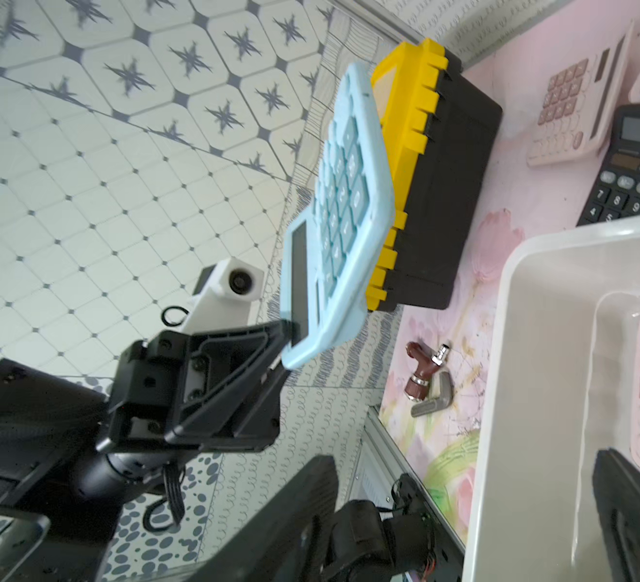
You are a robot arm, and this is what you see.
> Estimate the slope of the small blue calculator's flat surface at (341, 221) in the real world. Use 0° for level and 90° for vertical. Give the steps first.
Normal (right, down, forward): [-0.97, -0.09, -0.23]
Up: [-0.97, -0.20, -0.14]
Result: 8 deg
